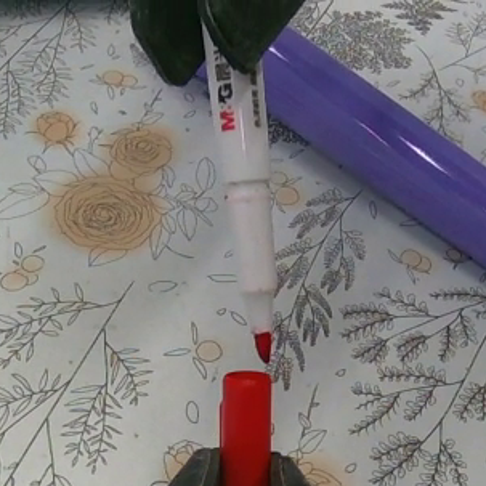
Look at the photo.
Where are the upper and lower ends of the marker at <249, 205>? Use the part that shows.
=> <227, 26> and <269, 363>
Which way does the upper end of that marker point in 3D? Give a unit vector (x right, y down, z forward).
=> [-0.13, -0.98, -0.15]
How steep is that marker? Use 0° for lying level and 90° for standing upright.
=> 49°.
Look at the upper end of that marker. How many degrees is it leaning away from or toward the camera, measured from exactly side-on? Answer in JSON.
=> {"direction": "toward", "degrees": 6}
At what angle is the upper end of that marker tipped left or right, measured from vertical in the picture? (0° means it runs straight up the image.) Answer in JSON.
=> {"direction": "left", "degrees": 7}
